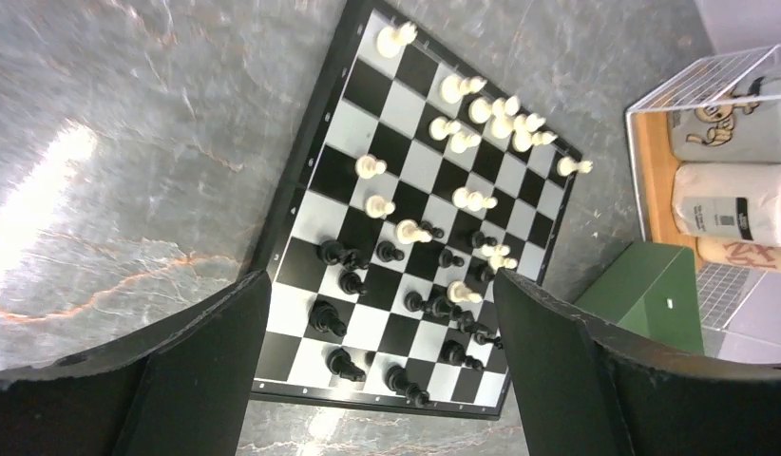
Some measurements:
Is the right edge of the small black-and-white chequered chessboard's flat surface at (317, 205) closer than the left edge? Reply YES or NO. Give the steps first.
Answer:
Normal (right, down, forward): x=0.54, y=0.12, z=-0.84
Result: NO
